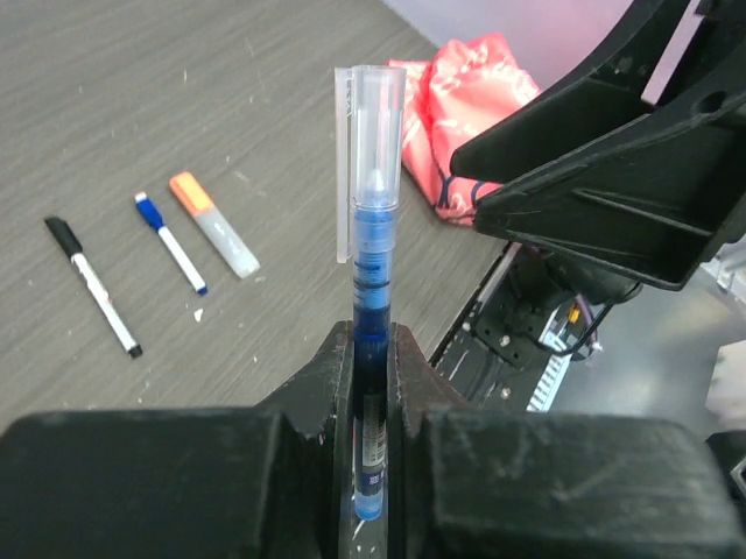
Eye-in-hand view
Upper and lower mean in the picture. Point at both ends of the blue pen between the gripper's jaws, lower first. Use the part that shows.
column 369, row 520 and column 373, row 66
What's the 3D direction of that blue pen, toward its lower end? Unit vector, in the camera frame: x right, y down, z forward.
x=-0.01, y=0.90, z=0.43
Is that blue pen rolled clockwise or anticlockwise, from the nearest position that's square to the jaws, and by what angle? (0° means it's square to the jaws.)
0 degrees
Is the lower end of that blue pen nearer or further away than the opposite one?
further away
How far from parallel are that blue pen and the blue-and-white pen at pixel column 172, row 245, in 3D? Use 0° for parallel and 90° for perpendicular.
47 degrees
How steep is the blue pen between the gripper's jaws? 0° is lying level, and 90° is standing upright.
47 degrees
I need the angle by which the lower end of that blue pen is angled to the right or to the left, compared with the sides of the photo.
left by 1 degree
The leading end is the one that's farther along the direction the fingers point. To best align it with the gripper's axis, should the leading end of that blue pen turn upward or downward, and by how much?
turn it down by 65 degrees
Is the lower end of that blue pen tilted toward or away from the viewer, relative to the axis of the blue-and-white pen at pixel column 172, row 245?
away
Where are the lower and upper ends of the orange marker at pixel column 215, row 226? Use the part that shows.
column 252, row 273 and column 175, row 176
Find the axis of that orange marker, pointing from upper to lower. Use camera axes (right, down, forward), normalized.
x=0.63, y=0.77, z=-0.06
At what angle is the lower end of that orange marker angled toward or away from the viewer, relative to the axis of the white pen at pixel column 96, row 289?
away by 3 degrees
